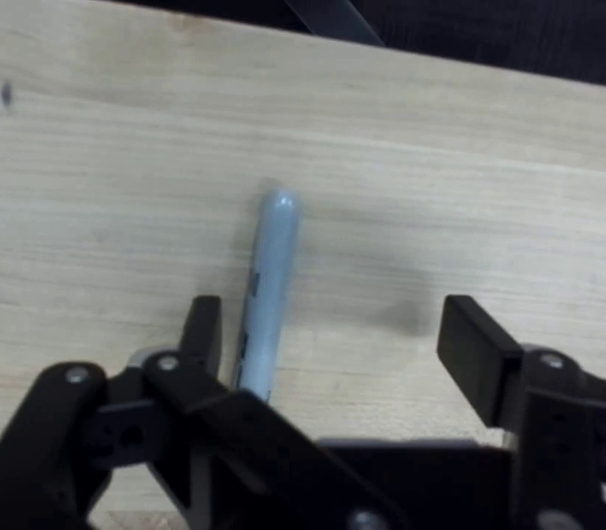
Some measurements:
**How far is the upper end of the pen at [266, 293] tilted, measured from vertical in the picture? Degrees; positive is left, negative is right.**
-10

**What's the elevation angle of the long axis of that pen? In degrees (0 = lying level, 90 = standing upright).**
2 degrees

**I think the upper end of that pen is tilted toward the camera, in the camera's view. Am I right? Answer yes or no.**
Yes

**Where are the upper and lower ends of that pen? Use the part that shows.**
[284, 189] and [248, 398]

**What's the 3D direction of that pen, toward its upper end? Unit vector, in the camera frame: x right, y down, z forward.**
[0.18, -0.97, -0.18]

